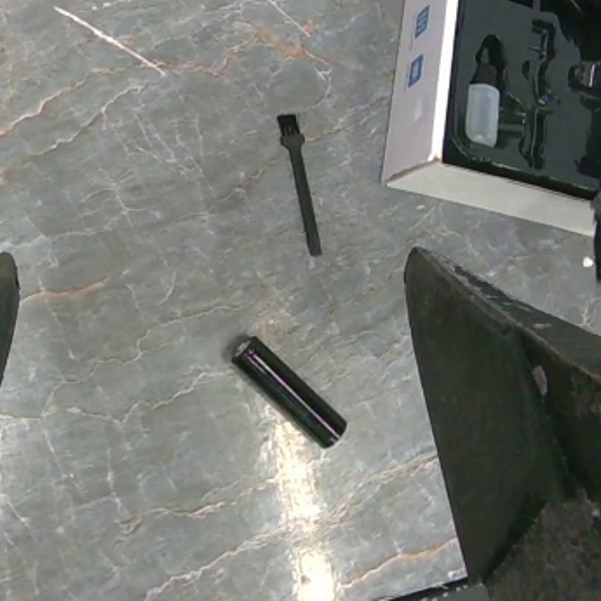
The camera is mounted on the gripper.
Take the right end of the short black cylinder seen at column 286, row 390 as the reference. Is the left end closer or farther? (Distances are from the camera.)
Closer.
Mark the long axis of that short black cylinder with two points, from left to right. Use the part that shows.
column 237, row 342 and column 339, row 439
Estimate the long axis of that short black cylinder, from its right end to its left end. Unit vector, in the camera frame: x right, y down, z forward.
[-0.71, -0.67, -0.20]
